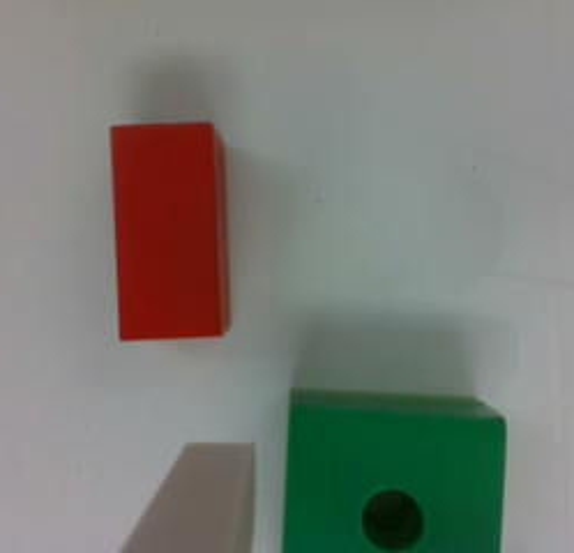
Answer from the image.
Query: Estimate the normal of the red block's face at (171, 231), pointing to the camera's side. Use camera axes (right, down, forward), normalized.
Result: (0.03, 0.05, -1.00)
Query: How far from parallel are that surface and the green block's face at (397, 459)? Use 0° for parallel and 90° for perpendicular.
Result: 4°
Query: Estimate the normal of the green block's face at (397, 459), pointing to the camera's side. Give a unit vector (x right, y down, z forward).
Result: (-0.03, 0.02, -1.00)
